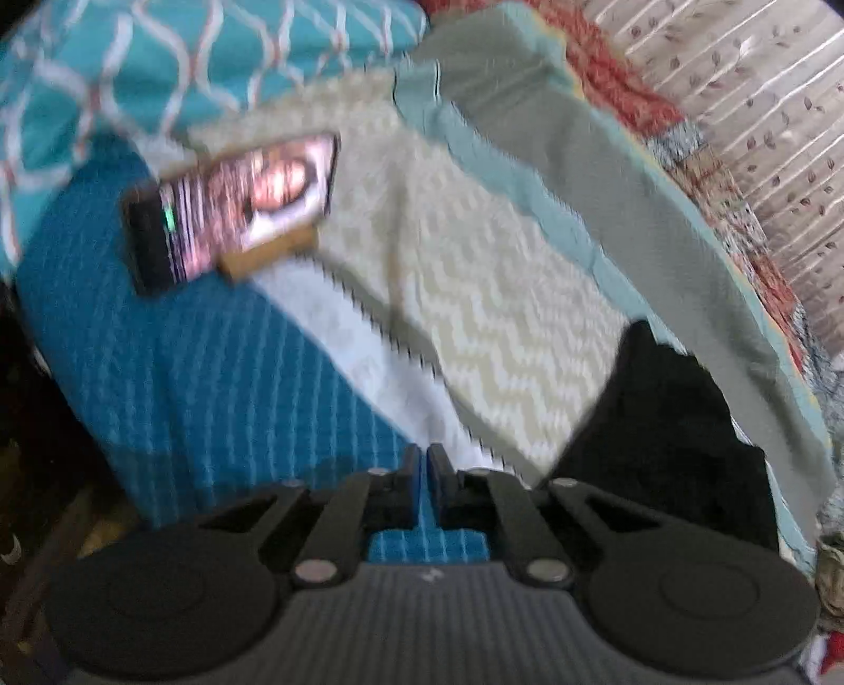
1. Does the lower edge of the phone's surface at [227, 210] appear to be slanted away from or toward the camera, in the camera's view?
Away
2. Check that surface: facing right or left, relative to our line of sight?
Right
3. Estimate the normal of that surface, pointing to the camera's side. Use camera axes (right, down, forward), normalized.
[0.78, 0.55, -0.29]
